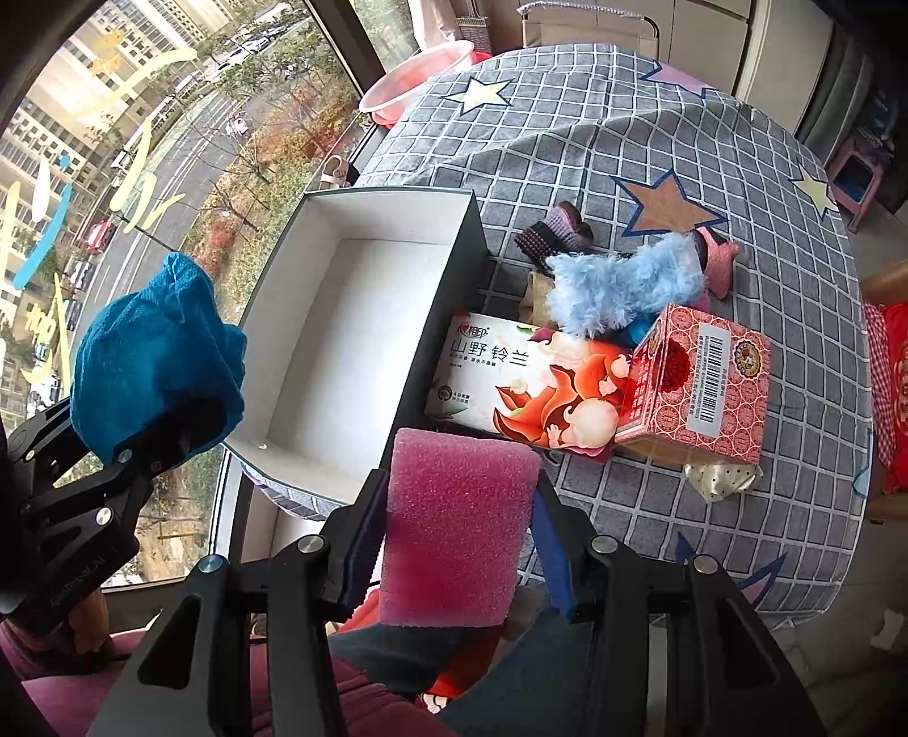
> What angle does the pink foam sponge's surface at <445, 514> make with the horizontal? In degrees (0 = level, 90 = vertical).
18°
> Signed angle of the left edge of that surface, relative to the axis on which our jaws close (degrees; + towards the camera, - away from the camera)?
4
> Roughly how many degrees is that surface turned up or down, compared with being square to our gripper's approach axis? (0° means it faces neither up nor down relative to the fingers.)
Up by 19°
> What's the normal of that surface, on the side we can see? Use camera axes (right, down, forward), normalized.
x=0.06, y=-0.13, z=-0.99
